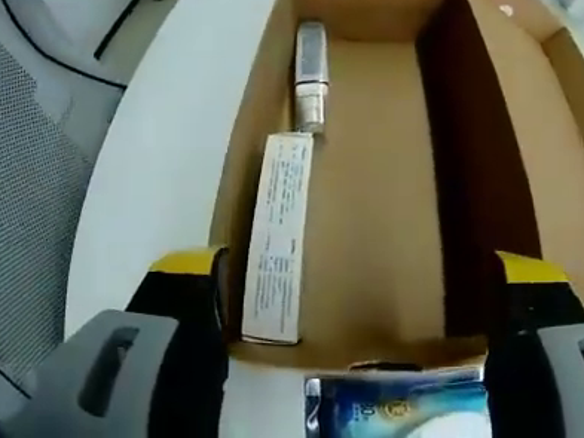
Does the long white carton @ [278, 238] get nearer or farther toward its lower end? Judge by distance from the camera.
Nearer.
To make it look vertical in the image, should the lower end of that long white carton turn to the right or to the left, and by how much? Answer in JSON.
{"turn": "right", "degrees": 6}
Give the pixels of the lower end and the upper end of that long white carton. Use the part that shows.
[270, 343] and [291, 131]
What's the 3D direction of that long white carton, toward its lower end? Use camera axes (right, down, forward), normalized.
(-0.10, 0.96, -0.27)
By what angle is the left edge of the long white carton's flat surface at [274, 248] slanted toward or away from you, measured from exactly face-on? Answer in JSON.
{"direction": "away", "degrees": 9}
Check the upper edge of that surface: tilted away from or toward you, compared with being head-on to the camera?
Away.
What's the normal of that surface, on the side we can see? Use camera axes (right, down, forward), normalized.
(-0.09, -0.28, -0.96)
